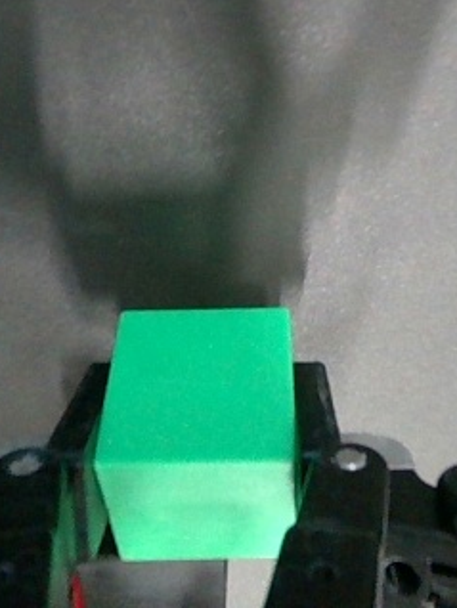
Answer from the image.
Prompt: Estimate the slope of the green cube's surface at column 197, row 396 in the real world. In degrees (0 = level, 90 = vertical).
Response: 90 degrees

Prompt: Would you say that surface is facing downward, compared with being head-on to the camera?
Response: No

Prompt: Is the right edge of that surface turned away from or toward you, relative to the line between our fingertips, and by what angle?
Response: 0 degrees

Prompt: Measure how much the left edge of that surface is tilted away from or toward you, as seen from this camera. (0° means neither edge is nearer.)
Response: 5 degrees away

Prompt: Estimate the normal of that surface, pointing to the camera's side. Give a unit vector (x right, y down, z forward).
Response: (-0.04, -0.70, -0.71)

